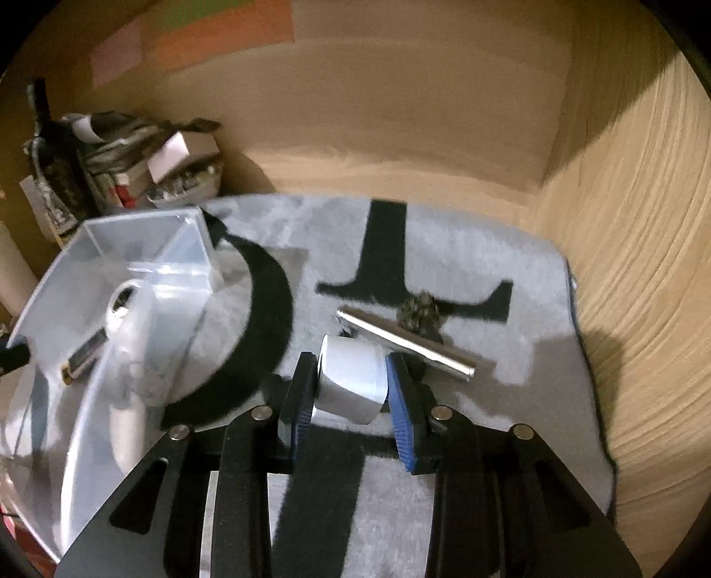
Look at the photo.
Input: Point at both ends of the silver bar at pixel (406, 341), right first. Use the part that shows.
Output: (474, 372) and (337, 309)
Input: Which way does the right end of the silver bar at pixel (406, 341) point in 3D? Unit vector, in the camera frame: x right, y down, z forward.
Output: x=0.80, y=0.32, z=-0.51
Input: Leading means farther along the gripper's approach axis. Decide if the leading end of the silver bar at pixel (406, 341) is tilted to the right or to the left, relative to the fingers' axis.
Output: left
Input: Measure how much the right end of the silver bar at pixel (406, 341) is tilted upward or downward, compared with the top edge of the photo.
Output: down by 24°
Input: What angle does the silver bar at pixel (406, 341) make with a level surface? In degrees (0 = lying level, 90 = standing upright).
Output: 11°
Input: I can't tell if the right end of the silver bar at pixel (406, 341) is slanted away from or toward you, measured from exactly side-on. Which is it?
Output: toward
